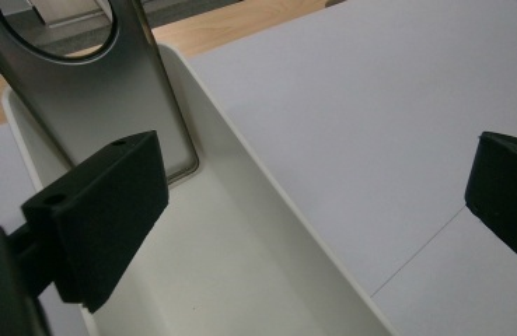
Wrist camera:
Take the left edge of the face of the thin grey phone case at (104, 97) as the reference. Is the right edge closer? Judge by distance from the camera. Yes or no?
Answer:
No.
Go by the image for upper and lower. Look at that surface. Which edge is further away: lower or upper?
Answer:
Lower.
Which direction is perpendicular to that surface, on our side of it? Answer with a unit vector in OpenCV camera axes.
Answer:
[0.54, 0.45, -0.71]
